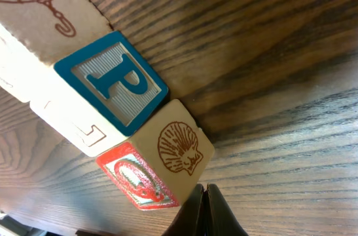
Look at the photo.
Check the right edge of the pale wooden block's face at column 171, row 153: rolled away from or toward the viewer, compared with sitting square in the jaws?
Away
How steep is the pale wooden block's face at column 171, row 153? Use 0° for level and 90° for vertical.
84°
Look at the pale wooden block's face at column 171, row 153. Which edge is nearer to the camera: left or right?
Left
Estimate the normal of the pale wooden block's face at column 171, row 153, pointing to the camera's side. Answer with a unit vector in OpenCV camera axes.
x=0.63, y=-0.22, z=-0.75
